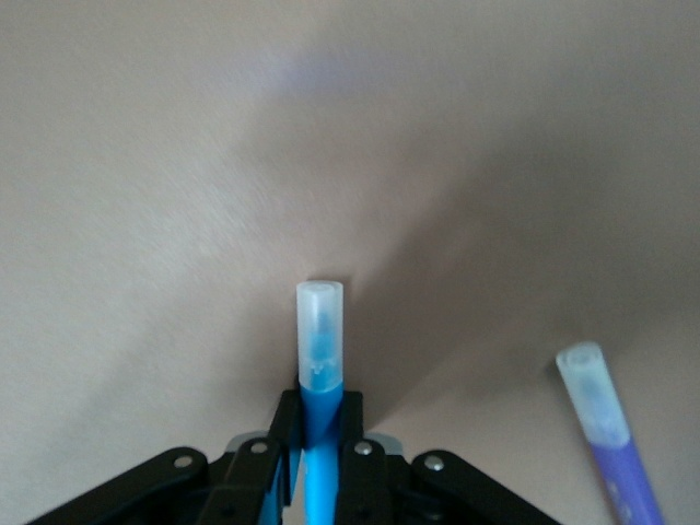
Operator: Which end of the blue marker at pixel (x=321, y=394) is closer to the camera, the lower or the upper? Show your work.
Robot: Ends: upper (x=321, y=281); lower (x=321, y=524)
Axis, lower to upper (right, down, forward): (0.01, -1.00, -0.10)
Result: upper
